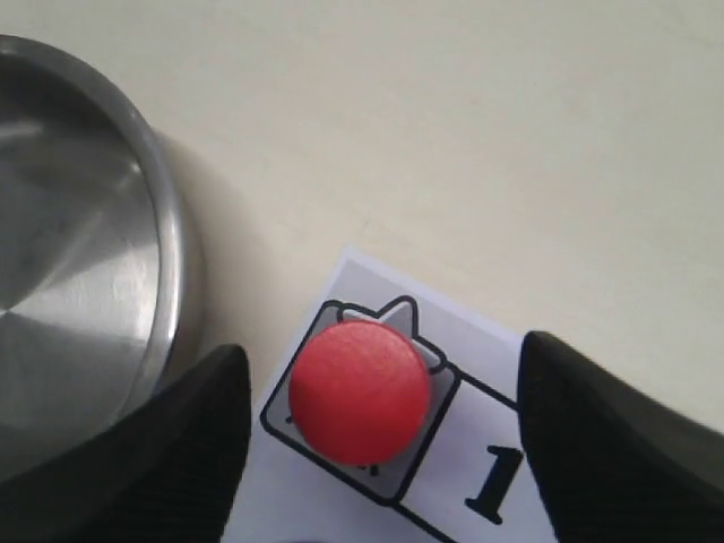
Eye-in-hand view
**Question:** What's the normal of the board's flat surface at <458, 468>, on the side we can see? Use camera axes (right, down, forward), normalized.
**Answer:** (-0.15, -0.20, -0.97)

